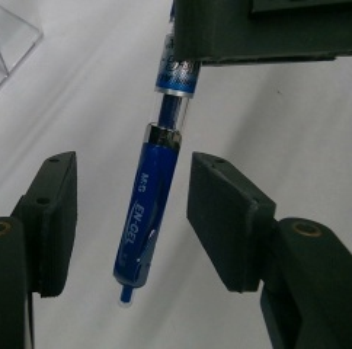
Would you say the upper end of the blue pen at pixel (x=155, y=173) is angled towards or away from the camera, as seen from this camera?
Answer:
towards the camera
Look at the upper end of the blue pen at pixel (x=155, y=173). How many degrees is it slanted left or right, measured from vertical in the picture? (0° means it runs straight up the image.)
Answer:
right by 14°
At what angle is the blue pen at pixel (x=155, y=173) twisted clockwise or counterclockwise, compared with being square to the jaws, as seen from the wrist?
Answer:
clockwise by 11°
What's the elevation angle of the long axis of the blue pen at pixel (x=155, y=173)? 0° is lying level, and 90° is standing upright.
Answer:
31°
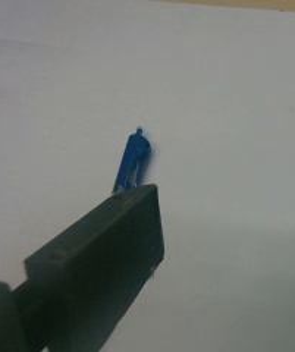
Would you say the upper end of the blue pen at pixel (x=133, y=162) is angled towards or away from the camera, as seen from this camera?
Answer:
away from the camera
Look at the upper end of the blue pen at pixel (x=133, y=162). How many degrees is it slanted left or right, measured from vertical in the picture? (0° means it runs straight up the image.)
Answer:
right by 17°
